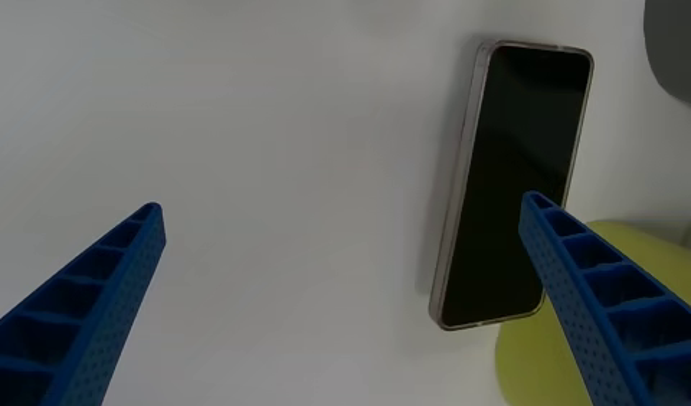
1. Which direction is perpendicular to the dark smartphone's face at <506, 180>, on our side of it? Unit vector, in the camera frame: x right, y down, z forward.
[0.44, 0.40, -0.81]
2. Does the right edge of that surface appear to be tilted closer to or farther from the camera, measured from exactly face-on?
Farther.
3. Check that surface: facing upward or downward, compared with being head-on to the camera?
Down.
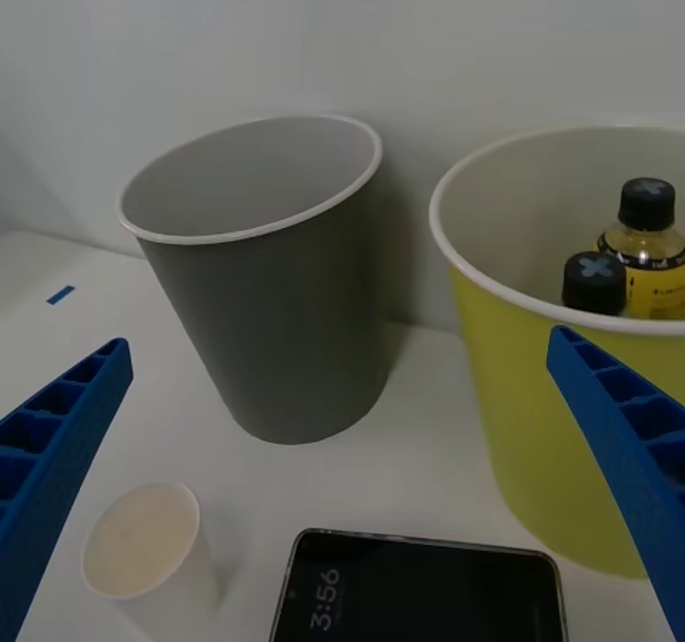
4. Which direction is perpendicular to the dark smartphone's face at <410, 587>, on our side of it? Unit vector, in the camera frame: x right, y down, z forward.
[-0.18, -0.73, -0.65]
